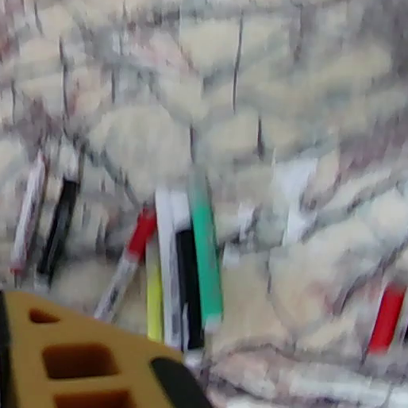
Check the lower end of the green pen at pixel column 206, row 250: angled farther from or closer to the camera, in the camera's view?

closer

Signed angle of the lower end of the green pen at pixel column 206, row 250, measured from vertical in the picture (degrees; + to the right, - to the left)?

7

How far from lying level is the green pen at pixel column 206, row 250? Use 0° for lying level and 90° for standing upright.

1 deg

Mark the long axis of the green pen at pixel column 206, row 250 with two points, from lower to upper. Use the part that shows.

column 214, row 329 and column 194, row 169

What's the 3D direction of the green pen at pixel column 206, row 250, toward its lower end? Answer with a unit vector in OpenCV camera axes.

x=0.18, y=0.92, z=-0.34

